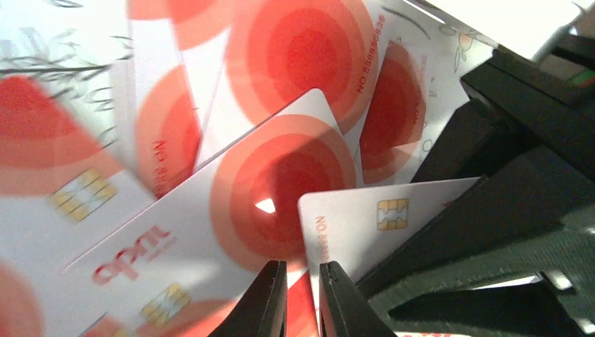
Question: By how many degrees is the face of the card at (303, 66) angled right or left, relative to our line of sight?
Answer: Right by 31°

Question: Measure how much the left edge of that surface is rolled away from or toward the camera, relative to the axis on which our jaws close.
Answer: Toward by 31°

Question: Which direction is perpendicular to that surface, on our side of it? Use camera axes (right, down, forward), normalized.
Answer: [0.50, 0.20, -0.84]

